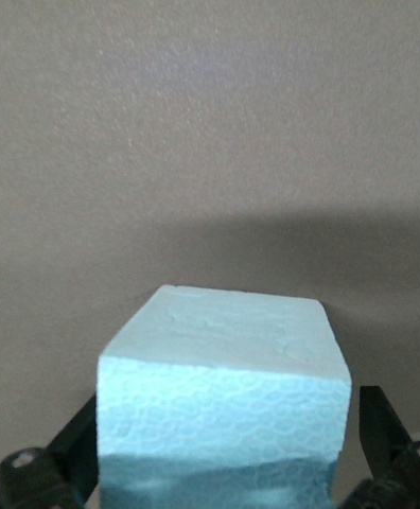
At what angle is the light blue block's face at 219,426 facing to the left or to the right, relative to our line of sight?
left by 7 deg
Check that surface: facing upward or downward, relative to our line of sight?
down
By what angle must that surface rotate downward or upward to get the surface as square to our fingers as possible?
turn it up by 8 deg
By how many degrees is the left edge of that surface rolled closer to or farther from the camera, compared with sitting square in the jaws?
0 deg
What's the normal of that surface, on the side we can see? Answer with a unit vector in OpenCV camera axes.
[-0.13, 0.22, -0.97]
